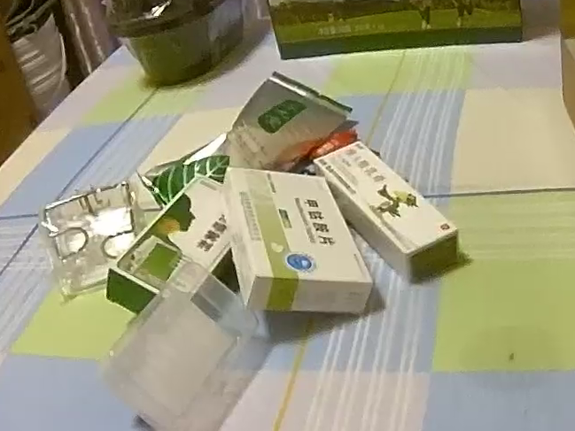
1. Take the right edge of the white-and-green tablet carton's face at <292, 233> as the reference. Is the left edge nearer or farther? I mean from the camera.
Nearer
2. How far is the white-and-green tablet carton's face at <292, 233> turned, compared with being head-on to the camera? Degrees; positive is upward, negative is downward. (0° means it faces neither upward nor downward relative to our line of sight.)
57
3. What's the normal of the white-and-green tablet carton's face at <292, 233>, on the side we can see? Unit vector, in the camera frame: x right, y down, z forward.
x=0.22, y=-0.83, z=-0.52
